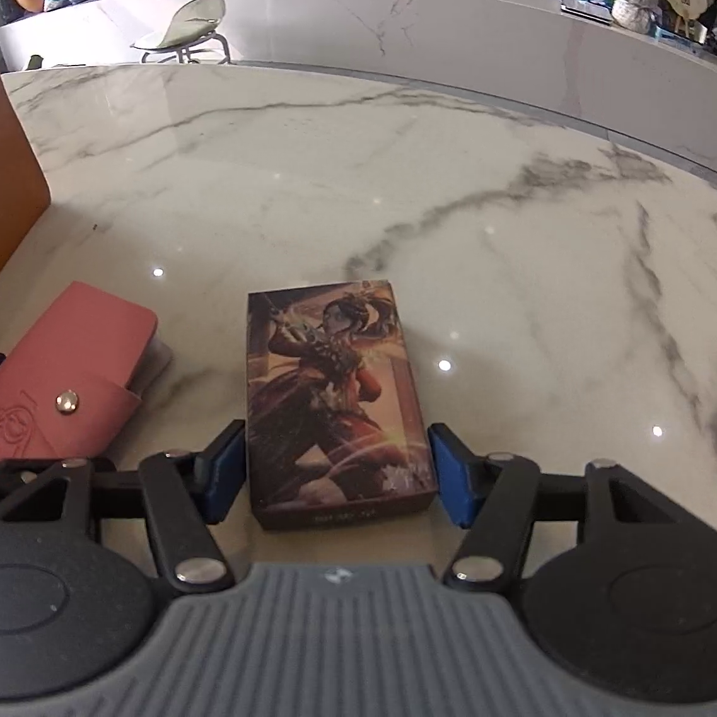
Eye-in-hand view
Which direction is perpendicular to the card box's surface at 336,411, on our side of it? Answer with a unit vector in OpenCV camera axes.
[0.02, -0.58, -0.82]
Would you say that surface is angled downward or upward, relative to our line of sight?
up
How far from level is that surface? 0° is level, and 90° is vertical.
2°
